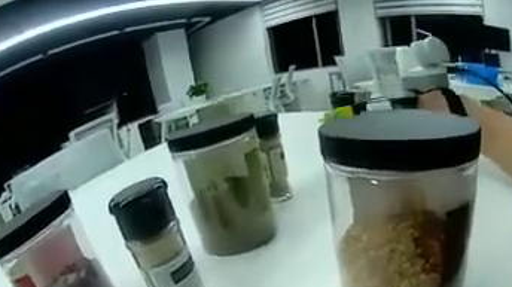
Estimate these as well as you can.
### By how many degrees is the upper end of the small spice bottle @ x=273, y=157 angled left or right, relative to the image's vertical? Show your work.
Ends: upper x=265, y=114; lower x=282, y=201
Result: left by 11°

